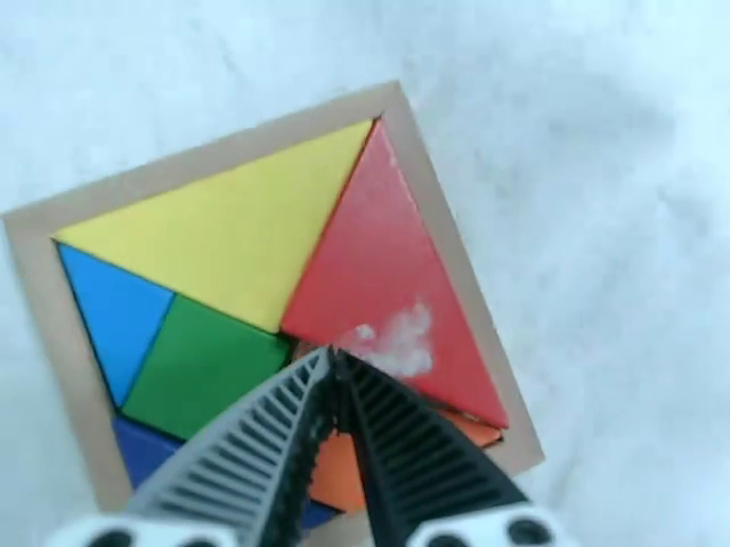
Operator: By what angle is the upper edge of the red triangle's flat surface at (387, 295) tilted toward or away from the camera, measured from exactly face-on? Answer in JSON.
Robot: {"direction": "away", "degrees": 2}
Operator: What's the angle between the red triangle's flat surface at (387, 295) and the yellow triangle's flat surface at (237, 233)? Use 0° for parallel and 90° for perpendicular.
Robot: 1 degree
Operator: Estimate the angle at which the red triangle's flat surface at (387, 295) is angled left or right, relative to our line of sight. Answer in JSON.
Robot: {"direction": "right", "degrees": 6}
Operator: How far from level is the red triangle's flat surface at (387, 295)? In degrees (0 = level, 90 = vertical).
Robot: 1 degree
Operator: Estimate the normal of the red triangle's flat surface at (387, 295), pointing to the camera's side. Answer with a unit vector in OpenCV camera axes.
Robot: (0.05, -0.08, -0.99)
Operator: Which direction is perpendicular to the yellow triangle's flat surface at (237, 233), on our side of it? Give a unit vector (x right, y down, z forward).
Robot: (0.07, -0.07, -1.00)
